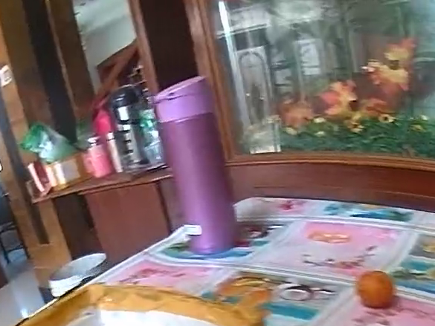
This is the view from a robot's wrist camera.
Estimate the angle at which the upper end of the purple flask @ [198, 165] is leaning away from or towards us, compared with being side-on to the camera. Towards by 6°
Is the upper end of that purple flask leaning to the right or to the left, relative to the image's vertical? Left
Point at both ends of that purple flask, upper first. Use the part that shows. [178, 80] and [219, 252]
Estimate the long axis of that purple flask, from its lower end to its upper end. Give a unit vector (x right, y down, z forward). (-0.20, -0.97, -0.10)
